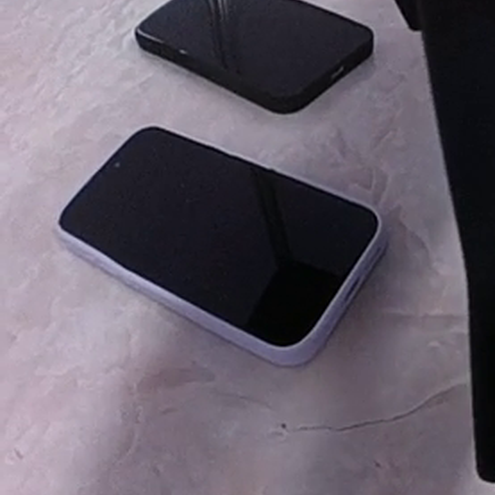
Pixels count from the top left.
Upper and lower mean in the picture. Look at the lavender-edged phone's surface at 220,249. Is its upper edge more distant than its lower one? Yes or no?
yes
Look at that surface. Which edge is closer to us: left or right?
the right edge
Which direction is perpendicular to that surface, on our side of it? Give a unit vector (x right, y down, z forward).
[-0.25, -0.60, -0.76]
